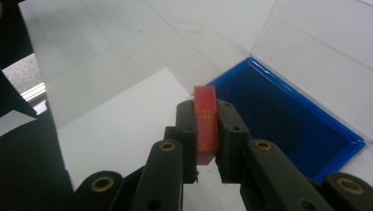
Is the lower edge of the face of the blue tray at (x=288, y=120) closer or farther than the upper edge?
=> closer
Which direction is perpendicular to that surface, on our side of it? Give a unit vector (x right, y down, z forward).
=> (-0.12, -0.51, -0.85)
